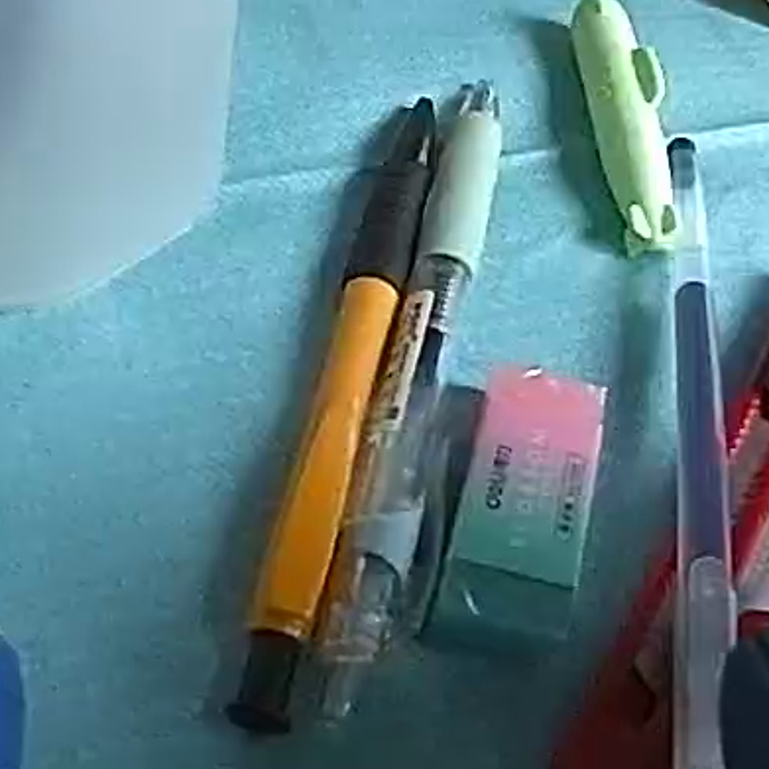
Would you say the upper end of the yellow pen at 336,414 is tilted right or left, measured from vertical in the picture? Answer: Right.
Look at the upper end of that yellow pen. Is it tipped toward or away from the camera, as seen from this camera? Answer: Away from the camera.
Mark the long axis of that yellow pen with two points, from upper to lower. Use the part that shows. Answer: 425,98 and 249,729
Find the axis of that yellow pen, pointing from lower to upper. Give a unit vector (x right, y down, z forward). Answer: x=0.19, y=-0.77, z=0.61
